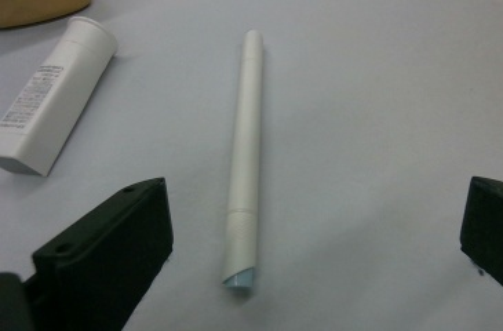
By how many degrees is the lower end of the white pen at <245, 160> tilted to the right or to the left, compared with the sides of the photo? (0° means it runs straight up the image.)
3 deg left
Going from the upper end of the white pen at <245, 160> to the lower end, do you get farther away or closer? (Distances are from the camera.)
closer
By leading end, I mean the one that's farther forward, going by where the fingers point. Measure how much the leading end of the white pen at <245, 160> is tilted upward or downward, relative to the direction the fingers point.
39 deg up
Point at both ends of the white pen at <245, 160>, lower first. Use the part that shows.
<238, 288> and <253, 30>
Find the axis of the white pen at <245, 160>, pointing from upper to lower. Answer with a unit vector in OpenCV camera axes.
[-0.04, 0.83, -0.55]
